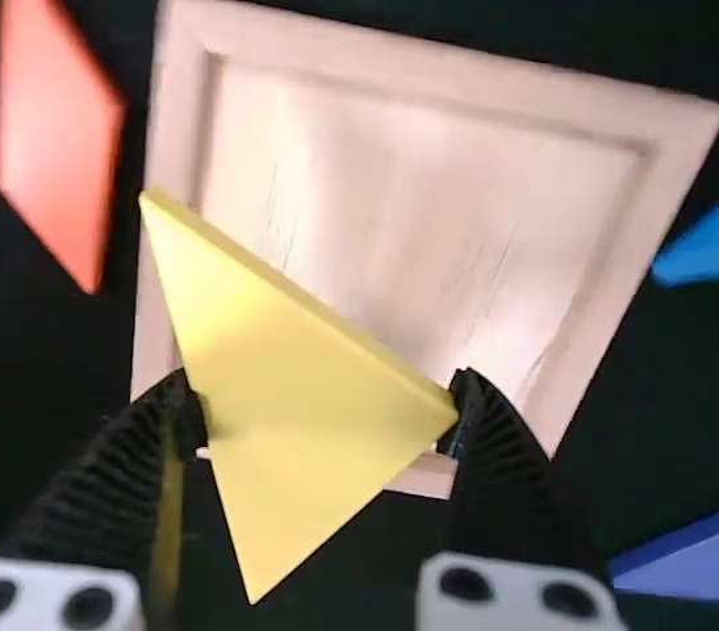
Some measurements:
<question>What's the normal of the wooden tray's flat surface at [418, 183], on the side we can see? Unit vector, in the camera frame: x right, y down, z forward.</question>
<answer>[0.03, 0.47, -0.88]</answer>
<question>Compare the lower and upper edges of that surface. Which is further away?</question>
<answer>the lower edge</answer>
